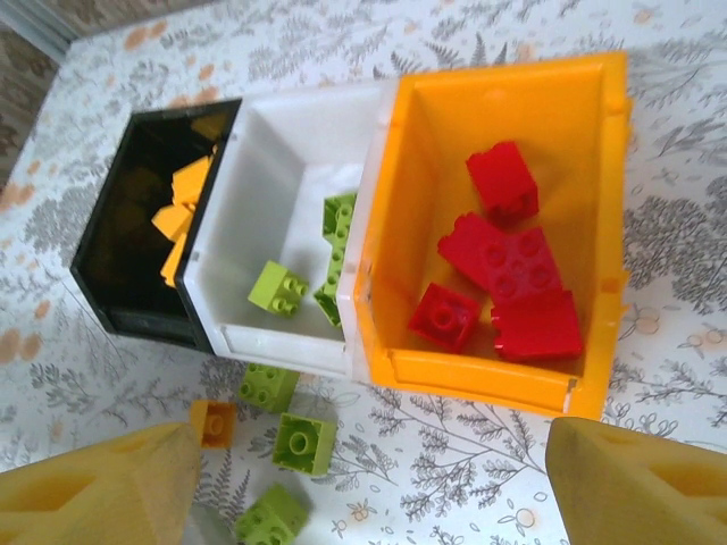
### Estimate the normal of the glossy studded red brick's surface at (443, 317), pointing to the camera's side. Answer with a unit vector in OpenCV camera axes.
(-0.25, -0.14, -0.96)

